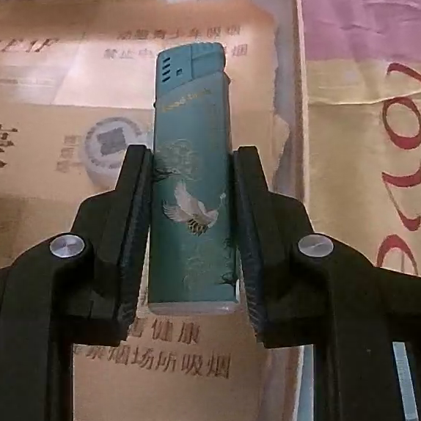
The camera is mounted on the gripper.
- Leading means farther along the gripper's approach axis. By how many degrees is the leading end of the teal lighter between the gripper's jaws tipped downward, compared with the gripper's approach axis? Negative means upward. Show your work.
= Ends: upper (192, 42); lower (191, 314)
Axis, lower to upper (right, down, forward): [-0.02, -0.95, 0.32]
Fingers: [-0.03, -0.59, 0.81]
Result: -35
